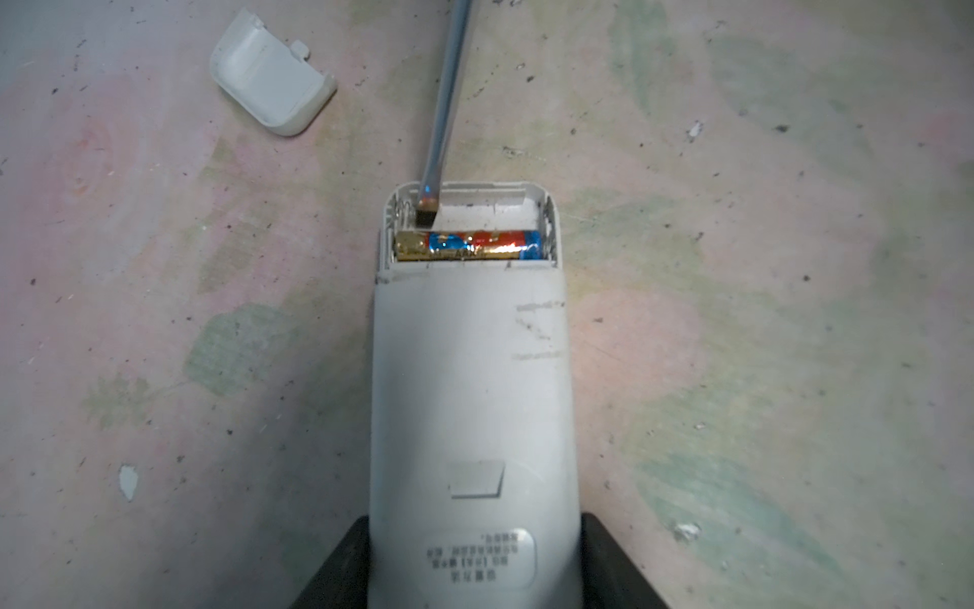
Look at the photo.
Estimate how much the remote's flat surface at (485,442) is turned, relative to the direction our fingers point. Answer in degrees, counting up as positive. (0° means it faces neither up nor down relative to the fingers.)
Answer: 37
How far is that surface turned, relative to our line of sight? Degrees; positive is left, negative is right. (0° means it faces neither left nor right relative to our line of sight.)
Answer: -1
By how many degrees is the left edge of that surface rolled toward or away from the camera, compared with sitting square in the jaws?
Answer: away by 1 deg
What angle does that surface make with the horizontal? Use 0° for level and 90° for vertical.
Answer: 11 deg
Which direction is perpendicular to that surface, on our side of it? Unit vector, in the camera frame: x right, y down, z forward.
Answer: x=0.03, y=-0.26, z=-0.96
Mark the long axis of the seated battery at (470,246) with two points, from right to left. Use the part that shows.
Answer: (546,246) and (393,246)
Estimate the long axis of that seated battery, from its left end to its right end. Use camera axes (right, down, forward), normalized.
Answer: x=1.00, y=0.00, z=0.05
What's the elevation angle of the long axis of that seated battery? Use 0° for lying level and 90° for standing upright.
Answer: 13 deg
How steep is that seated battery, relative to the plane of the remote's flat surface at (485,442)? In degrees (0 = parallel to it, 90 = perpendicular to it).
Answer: 1 deg
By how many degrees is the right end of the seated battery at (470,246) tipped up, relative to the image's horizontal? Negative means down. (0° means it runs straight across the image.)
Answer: 0
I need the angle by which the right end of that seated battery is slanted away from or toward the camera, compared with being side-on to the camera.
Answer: 0 deg
